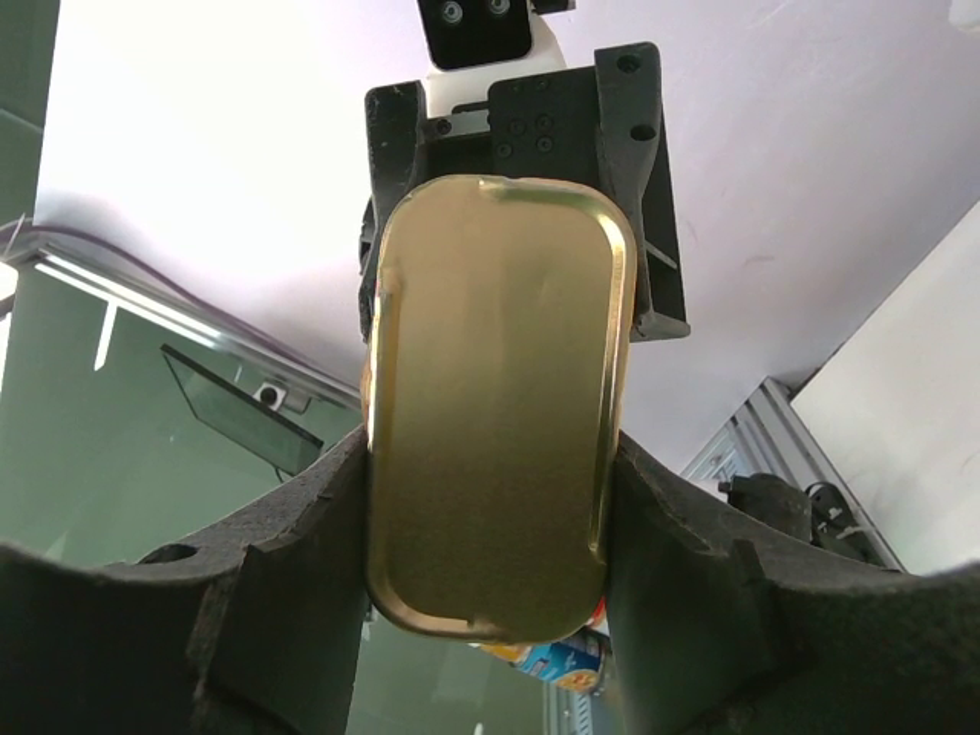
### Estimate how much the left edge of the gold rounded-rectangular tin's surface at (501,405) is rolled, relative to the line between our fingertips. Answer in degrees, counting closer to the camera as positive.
-3

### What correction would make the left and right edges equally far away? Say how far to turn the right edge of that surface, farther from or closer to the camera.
turn it 2 degrees farther from the camera

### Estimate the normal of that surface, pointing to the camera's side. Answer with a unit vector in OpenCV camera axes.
(-0.05, 0.05, -1.00)

